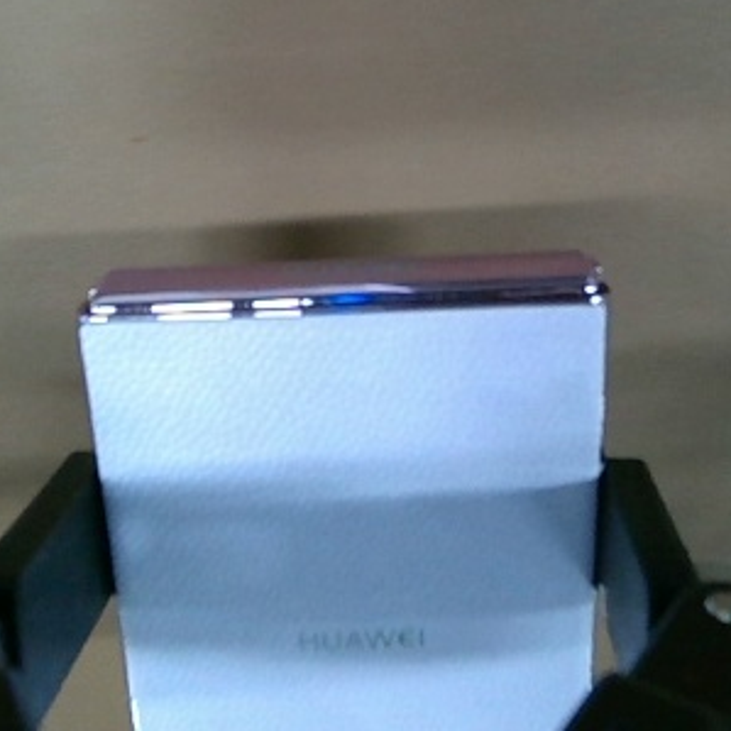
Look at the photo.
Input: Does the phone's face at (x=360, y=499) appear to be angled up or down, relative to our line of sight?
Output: Down.
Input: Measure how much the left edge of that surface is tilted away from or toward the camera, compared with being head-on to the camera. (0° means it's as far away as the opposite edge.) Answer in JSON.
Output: {"direction": "away", "degrees": 1}
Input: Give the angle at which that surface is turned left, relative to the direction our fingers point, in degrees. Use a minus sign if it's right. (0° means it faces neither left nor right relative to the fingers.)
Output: -2
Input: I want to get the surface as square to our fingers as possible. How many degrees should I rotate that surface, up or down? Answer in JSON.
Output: {"turn": "up", "degrees": 8}
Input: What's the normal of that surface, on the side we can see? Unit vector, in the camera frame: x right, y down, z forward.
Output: x=-0.02, y=0.46, z=-0.89
